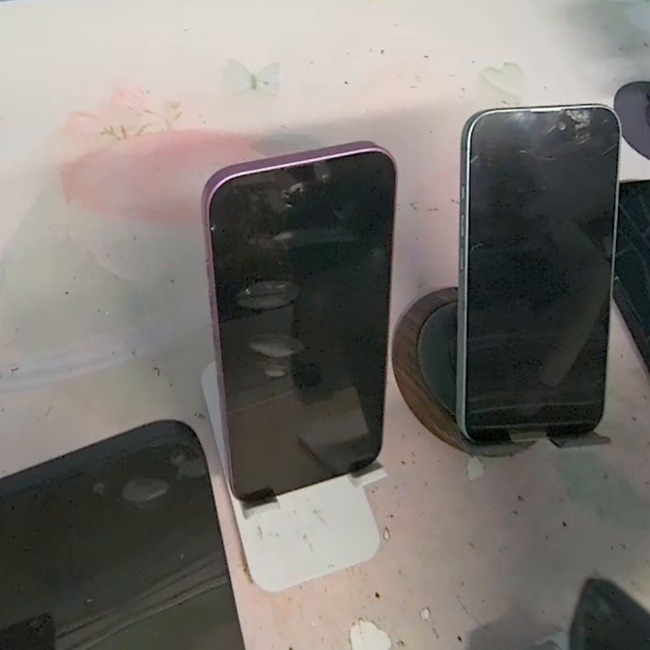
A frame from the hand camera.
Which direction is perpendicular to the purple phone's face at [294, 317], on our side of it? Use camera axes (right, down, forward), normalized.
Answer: (0.37, 0.56, -0.74)
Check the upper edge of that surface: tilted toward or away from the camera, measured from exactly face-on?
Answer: toward
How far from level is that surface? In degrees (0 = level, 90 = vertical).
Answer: 61 degrees
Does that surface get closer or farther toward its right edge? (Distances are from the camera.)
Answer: farther
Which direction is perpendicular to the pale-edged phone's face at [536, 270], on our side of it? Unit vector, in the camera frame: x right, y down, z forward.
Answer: (0.19, 0.32, -0.93)
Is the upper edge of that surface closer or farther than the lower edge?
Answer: closer
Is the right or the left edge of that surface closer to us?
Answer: left
